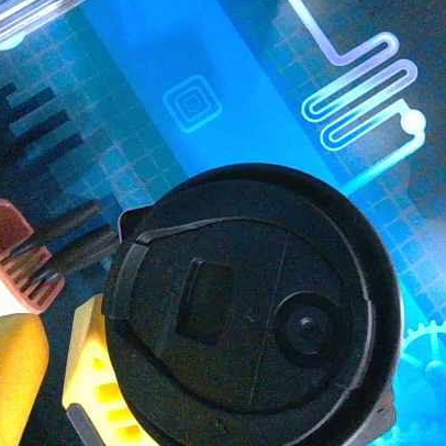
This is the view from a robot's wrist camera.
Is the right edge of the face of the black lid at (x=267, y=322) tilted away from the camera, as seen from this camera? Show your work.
Normal (right, down, forward): [-0.37, -0.19, -0.91]
Result: no
